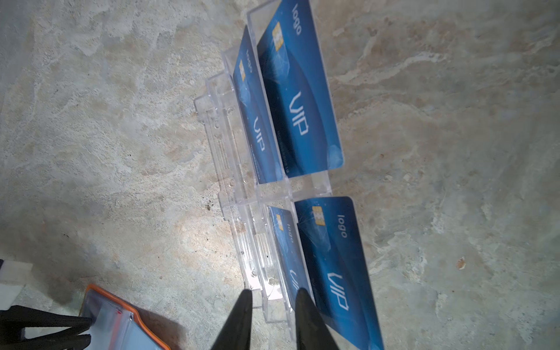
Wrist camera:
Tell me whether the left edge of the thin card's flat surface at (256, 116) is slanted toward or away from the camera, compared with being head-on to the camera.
Away.
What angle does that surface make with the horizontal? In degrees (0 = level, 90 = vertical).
58 degrees.
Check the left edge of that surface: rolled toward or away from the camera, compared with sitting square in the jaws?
Away.
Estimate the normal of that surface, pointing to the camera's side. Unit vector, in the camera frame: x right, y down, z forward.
x=-0.88, y=0.24, z=-0.42
